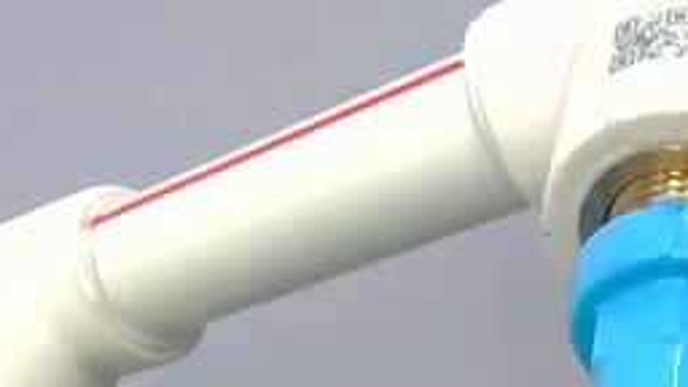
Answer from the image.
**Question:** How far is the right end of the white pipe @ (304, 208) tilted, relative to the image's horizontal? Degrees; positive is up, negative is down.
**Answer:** 23

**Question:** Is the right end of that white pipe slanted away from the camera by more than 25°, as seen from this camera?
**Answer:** No.

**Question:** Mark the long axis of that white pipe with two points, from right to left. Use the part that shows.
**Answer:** (495, 129) and (104, 292)

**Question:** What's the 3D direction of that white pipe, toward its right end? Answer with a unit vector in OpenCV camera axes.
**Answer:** (0.77, -0.34, -0.55)

